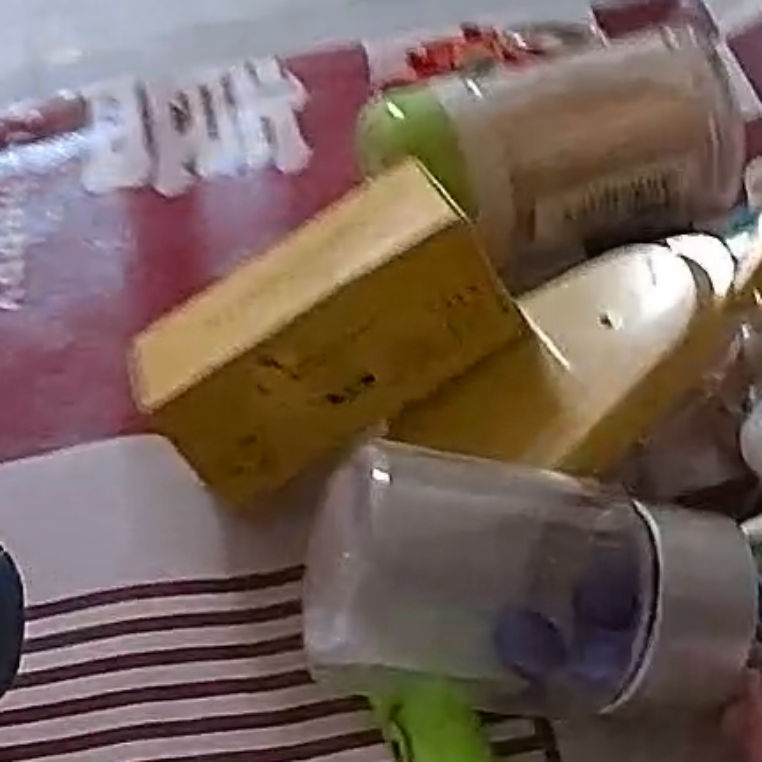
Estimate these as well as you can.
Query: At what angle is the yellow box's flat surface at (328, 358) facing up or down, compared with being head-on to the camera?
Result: 27 deg down.
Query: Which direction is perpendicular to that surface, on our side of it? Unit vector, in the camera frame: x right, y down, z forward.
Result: (0.23, 0.45, -0.86)
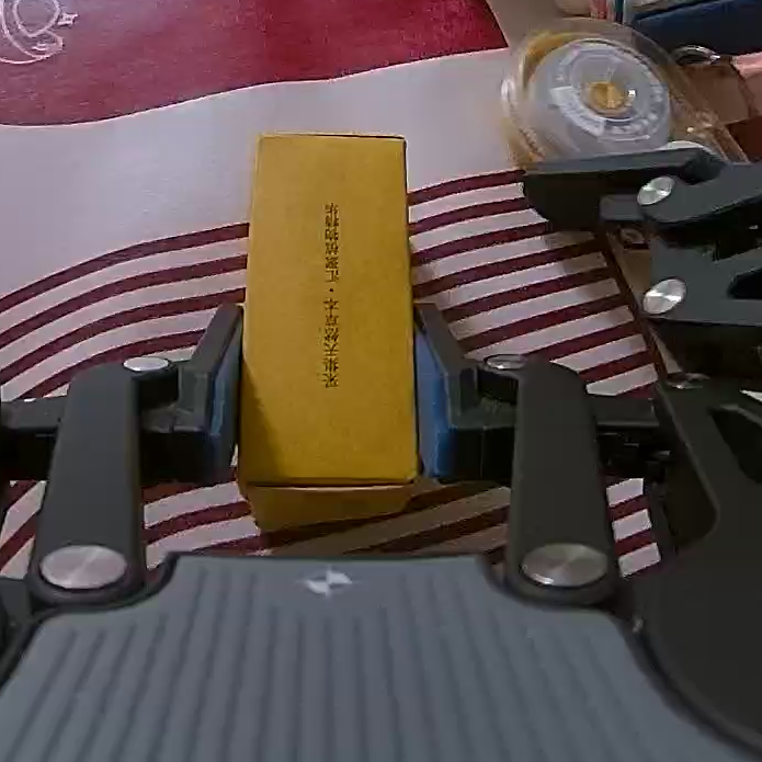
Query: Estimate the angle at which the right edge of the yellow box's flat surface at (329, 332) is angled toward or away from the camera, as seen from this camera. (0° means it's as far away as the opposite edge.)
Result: 1 deg away from the camera.
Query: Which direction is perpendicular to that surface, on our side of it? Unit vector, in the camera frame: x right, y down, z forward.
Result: (0.08, -0.30, -0.95)
